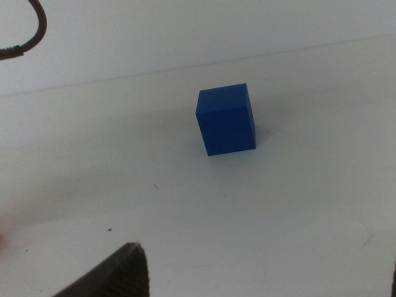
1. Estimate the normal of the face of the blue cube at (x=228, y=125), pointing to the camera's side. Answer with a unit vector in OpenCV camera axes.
(-0.06, 0.60, -0.80)
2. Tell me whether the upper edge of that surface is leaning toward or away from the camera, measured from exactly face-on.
Toward.
